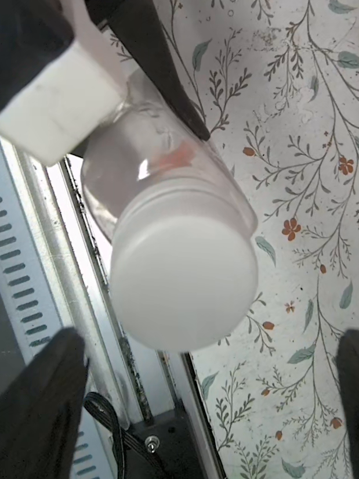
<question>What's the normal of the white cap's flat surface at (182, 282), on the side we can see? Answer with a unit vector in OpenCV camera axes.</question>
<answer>(0.09, 0.47, -0.88)</answer>
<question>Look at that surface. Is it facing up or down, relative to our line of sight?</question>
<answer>Down</answer>
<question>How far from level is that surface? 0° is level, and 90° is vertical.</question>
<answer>9 deg</answer>
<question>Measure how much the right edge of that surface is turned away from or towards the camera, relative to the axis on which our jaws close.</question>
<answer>Away by 10 deg</answer>
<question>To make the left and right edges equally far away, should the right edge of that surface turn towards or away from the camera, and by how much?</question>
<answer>Turn it towards the camera by 7 deg</answer>
